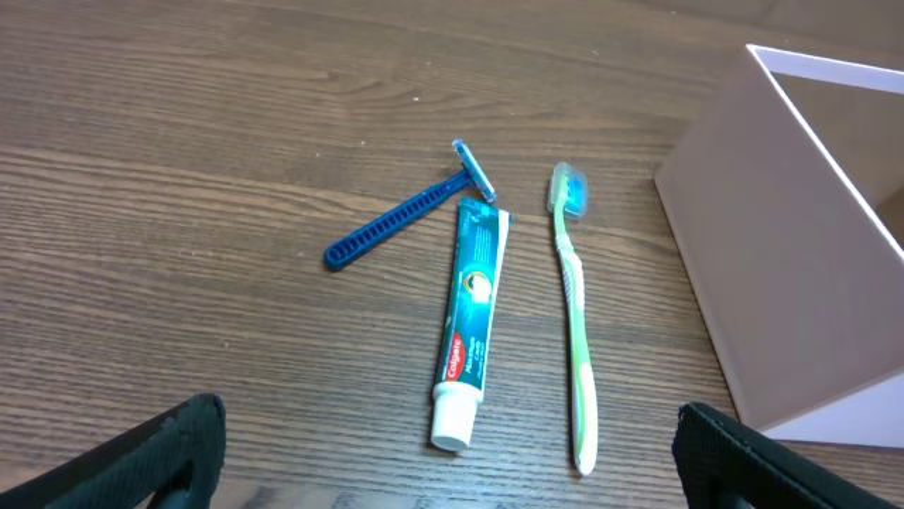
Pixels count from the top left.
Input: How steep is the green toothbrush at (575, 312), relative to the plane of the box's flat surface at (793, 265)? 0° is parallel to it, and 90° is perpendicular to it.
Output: 3°
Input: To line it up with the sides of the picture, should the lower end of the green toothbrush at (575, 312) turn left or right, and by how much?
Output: turn it 6° left
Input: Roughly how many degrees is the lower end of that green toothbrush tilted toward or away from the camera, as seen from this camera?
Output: 35° toward the camera
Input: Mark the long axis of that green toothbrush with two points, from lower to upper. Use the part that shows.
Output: (591, 474) and (559, 163)
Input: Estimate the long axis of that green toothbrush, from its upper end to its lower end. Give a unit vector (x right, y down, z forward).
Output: [-0.07, 0.78, -0.62]
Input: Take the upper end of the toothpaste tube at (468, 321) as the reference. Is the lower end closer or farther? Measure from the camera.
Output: closer
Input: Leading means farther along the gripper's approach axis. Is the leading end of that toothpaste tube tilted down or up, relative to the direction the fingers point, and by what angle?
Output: 22° up
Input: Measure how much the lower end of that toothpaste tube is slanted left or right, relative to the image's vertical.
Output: 8° left
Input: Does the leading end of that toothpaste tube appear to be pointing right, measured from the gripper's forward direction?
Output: yes
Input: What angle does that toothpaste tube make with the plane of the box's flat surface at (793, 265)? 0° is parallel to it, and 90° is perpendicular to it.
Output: 7°
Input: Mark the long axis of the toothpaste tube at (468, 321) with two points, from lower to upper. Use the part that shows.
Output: (449, 450) and (485, 200)
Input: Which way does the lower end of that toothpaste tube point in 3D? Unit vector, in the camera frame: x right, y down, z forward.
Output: [-0.14, 0.74, -0.66]
